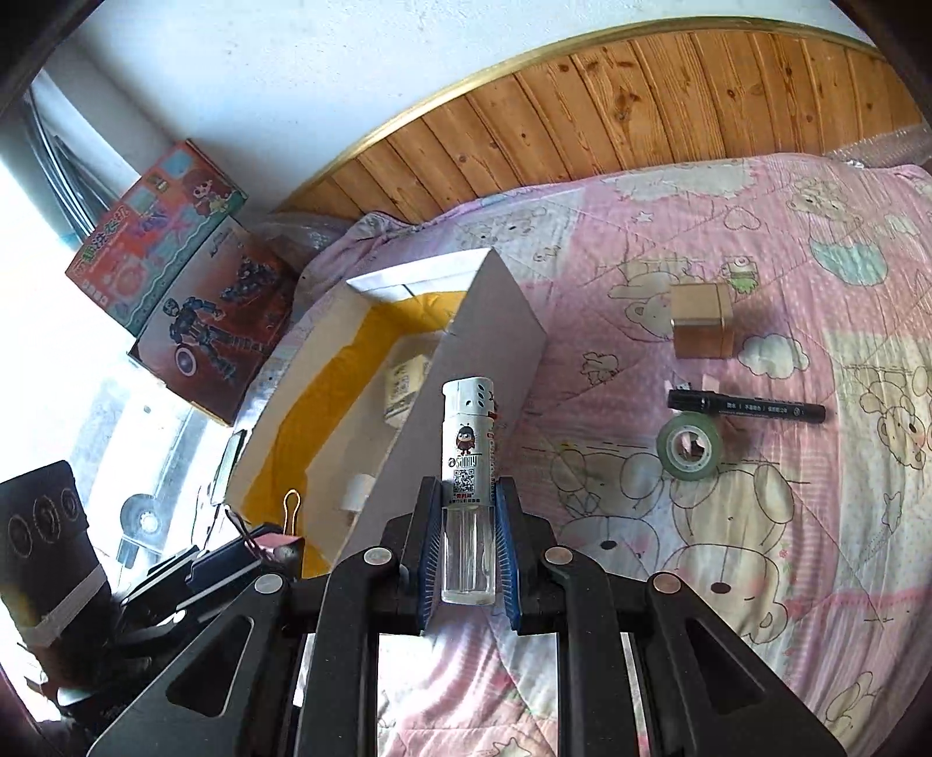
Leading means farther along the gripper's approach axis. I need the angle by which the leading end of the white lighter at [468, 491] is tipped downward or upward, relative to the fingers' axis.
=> Upward by 58°.
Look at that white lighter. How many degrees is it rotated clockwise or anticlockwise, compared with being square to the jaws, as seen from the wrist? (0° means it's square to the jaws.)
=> 0°.
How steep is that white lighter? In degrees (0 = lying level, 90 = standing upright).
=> 17°.
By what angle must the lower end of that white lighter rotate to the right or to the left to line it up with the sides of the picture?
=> 0°.
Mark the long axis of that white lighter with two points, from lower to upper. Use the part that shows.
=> [469, 604] and [468, 377]
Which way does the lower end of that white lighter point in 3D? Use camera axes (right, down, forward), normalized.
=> [0.00, 0.94, -0.33]
